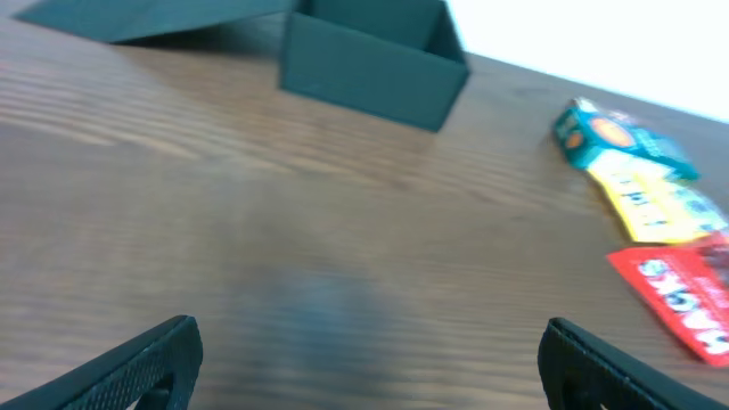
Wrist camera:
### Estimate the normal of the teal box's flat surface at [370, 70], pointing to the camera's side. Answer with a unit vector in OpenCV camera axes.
x=-0.05, y=0.74, z=-0.67

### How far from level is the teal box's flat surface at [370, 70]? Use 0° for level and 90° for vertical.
89°.

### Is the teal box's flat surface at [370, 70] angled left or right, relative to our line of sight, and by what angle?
3° left.

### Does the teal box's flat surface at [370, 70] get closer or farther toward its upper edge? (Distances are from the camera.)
Closer.

